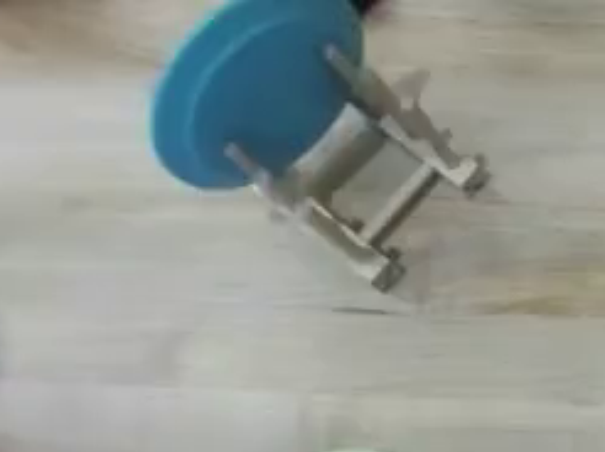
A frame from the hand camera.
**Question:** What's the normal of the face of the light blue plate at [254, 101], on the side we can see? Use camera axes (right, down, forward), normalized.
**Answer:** [0.64, 0.61, -0.47]

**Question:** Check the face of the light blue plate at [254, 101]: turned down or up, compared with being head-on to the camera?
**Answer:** down

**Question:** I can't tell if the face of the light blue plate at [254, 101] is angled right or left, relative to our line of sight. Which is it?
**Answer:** right

